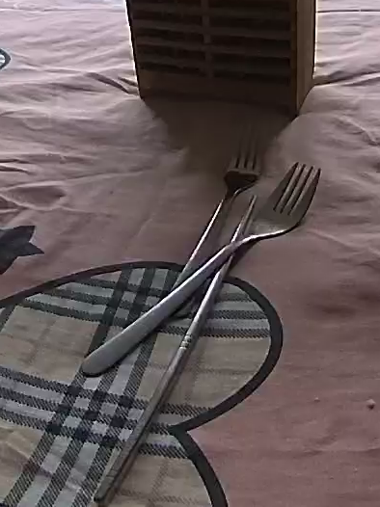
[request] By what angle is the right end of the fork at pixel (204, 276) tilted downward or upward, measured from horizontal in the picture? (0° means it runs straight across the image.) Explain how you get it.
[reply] Ends: right (321, 170); left (80, 370)
Result: up by 40 degrees
